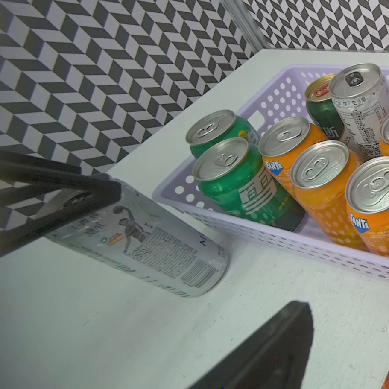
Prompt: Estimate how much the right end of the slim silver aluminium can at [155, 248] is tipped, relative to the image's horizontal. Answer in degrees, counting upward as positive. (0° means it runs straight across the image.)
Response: -31

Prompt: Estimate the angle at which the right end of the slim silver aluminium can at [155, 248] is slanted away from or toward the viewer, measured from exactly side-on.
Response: 40 deg away

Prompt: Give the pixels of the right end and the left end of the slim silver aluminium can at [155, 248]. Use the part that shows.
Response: [215, 284] and [84, 205]

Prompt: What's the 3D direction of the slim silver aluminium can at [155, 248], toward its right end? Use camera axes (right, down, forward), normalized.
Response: [0.55, 0.59, 0.60]

